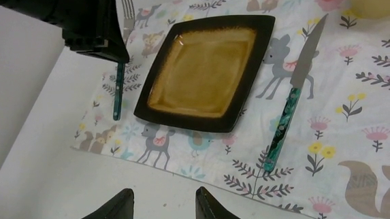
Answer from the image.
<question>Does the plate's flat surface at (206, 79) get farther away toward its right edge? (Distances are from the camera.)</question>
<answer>No</answer>
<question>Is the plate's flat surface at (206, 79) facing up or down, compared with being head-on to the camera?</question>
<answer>Up</answer>
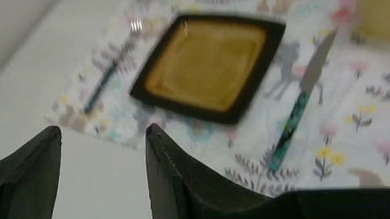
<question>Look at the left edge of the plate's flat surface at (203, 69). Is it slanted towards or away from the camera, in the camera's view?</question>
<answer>Away from the camera</answer>
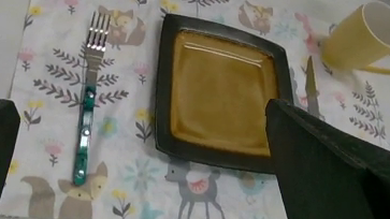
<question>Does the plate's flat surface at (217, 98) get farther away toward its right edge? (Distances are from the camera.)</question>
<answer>Yes</answer>
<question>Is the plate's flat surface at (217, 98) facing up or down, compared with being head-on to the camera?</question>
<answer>Up</answer>
